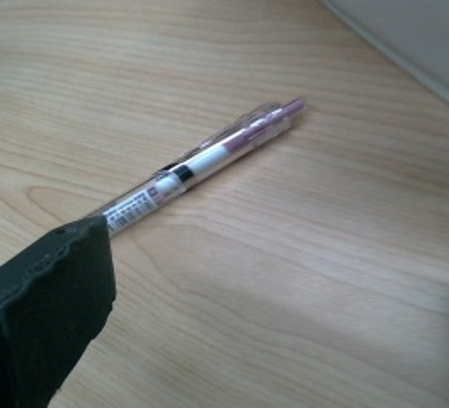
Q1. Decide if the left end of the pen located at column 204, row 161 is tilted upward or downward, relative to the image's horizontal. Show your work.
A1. Ends: left column 101, row 226; right column 302, row 99
Result: Down

